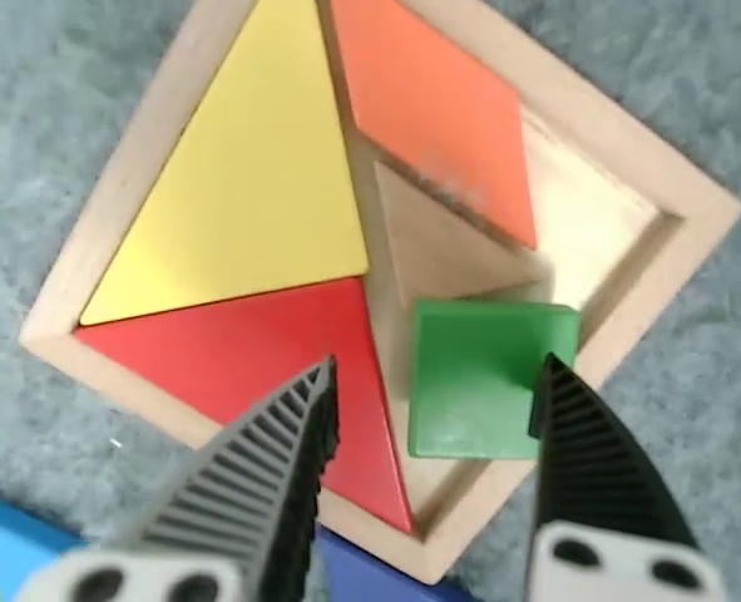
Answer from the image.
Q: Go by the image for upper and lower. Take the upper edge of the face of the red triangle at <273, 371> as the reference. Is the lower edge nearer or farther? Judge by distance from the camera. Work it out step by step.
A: Normal (right, down, forward): (-0.06, 0.31, -0.95)
Result: farther
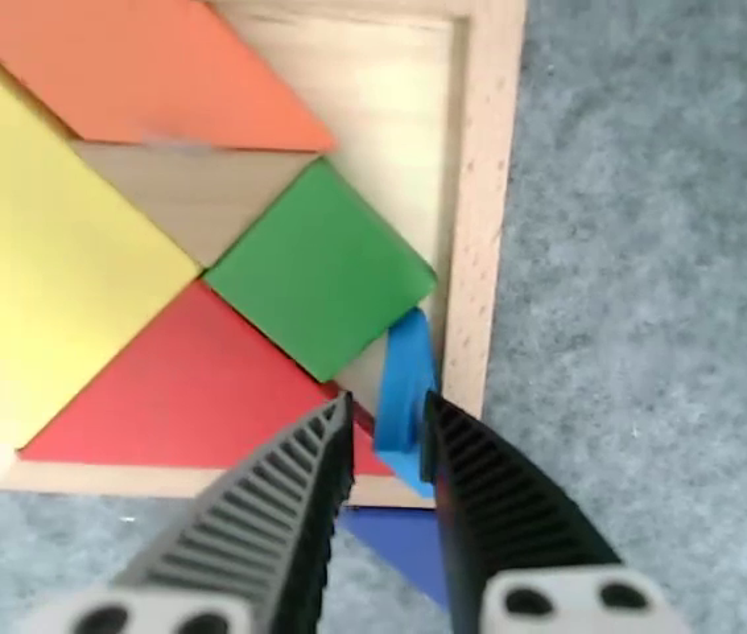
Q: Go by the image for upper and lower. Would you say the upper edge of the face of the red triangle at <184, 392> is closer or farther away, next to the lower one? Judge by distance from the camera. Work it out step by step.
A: Normal (right, down, forward): (-0.05, 0.50, -0.87)
Result: closer
